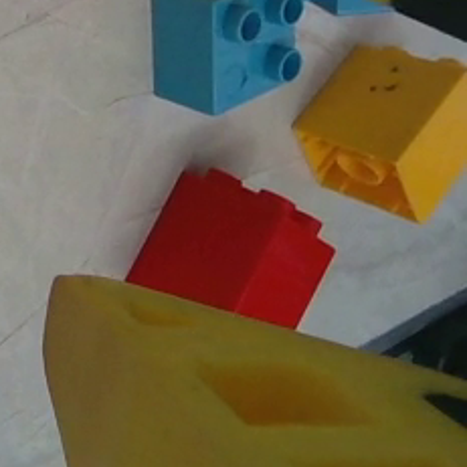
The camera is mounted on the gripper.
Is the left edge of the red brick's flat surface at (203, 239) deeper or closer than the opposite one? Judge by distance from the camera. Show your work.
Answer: Normal (right, down, forward): [-0.35, -0.28, -0.89]
Result: deeper
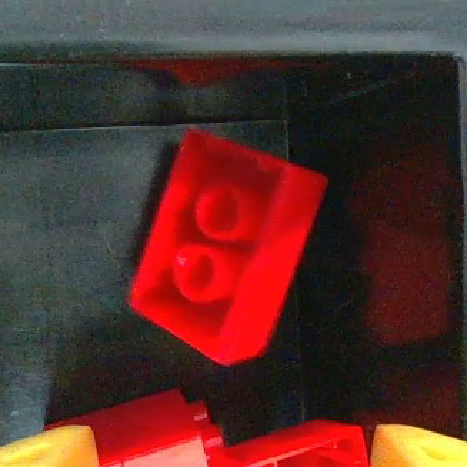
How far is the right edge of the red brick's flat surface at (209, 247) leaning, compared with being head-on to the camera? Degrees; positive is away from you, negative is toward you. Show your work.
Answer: Normal (right, down, forward): [-0.49, -0.09, -0.87]
Result: -32
